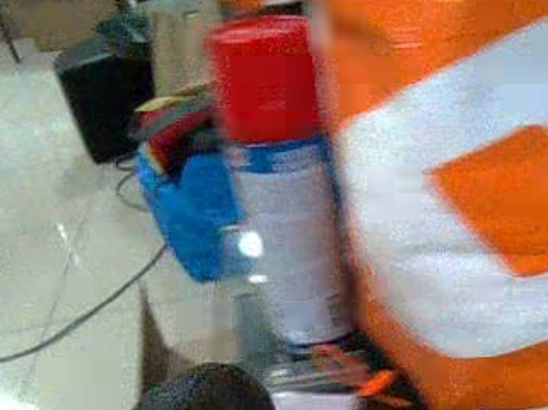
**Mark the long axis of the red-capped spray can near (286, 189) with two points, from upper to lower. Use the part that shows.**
(254, 17) and (315, 343)

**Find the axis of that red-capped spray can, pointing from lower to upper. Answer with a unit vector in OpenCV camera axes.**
[-0.16, -0.89, -0.42]

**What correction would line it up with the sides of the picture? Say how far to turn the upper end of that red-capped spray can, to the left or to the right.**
Turn it to the right by 11 degrees

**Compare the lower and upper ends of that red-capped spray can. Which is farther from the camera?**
The lower end

